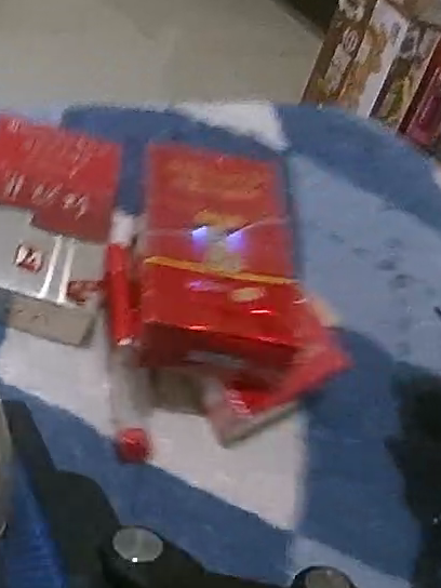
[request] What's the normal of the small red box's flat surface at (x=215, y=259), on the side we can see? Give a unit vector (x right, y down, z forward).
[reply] [0.37, -0.59, -0.71]
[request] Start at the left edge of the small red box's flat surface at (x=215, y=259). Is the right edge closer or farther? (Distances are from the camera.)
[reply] Farther
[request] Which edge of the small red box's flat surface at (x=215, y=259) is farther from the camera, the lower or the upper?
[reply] The upper edge
